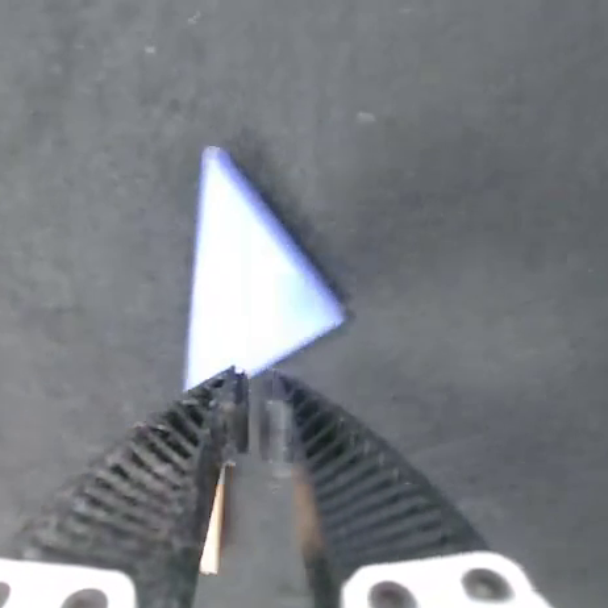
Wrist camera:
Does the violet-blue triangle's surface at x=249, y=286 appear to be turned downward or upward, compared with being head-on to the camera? downward
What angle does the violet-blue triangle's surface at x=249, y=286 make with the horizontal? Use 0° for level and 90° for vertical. 2°
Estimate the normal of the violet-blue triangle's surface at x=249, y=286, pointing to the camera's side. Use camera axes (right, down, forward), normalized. x=-0.03, y=0.39, z=-0.92
